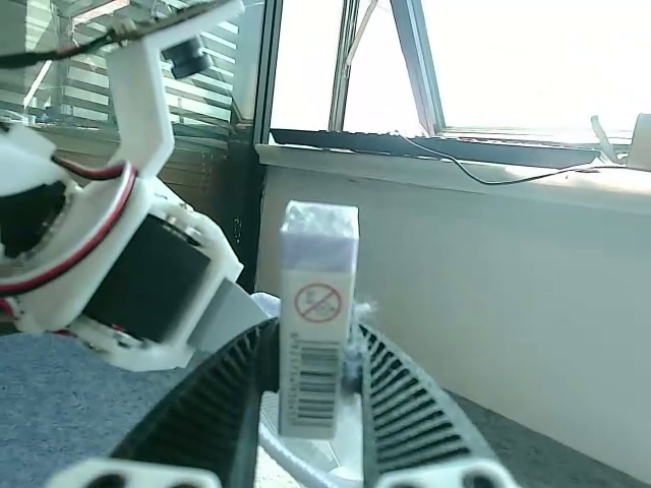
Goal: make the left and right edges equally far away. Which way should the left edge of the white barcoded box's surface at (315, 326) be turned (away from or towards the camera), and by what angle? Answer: turn it 2° towards the camera
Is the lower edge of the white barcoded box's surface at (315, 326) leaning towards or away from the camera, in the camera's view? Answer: away
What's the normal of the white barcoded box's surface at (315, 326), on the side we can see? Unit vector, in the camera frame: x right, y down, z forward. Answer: x=-0.02, y=0.42, z=-0.91
